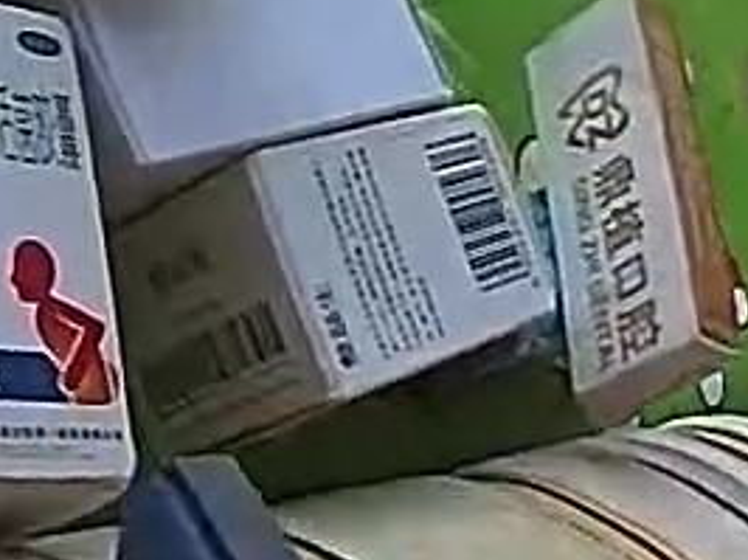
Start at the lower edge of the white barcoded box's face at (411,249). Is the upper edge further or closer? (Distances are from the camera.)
further

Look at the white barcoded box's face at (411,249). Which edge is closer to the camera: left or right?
left

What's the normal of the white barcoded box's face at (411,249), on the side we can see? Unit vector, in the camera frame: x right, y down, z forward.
[0.73, -0.32, -0.60]

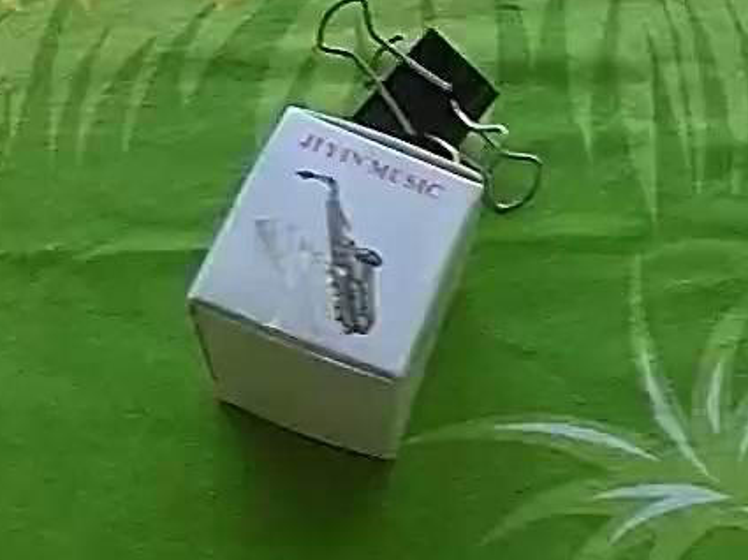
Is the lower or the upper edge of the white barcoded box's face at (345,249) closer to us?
lower

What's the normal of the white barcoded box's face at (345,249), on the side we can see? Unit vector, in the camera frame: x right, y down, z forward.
[0.04, -0.44, -0.90]

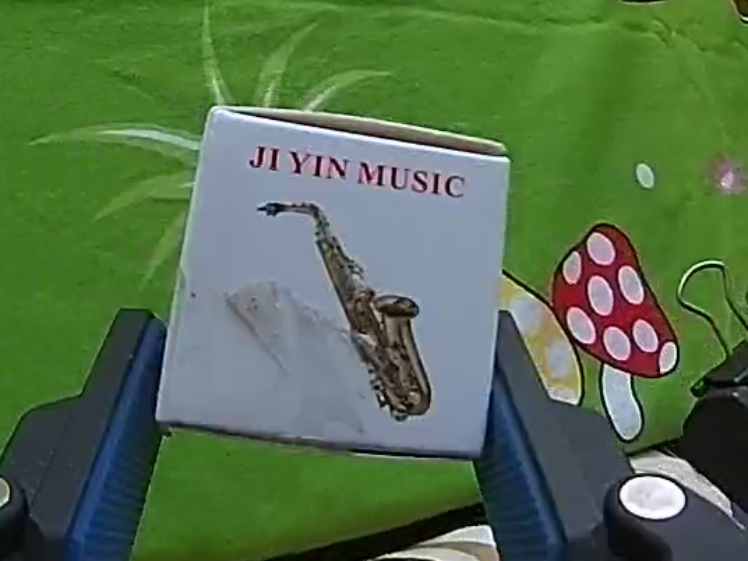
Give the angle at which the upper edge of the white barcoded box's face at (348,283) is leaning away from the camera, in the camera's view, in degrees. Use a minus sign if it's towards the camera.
6

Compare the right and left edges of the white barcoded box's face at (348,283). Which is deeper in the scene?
right

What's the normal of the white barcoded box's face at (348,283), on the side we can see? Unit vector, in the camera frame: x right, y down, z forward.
[0.19, -0.11, -0.97]

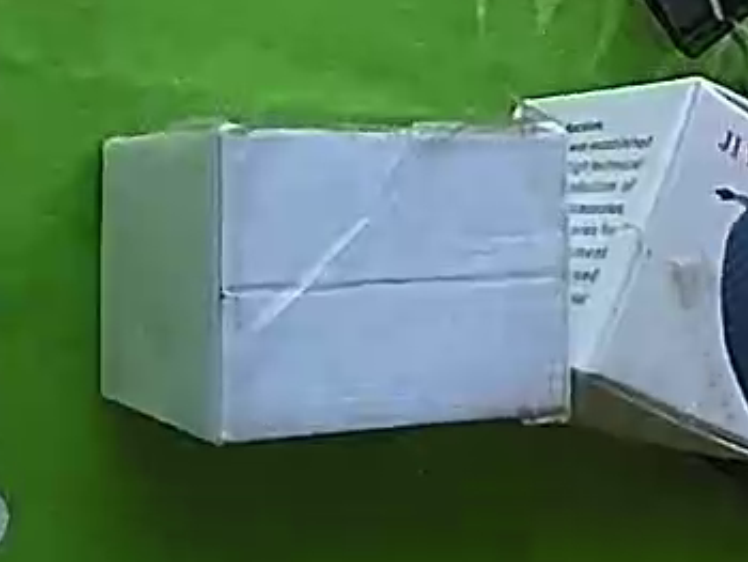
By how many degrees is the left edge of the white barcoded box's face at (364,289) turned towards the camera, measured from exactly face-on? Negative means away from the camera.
28

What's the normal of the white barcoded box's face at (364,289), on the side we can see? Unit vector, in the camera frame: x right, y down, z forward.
[0.48, 0.05, -0.88]

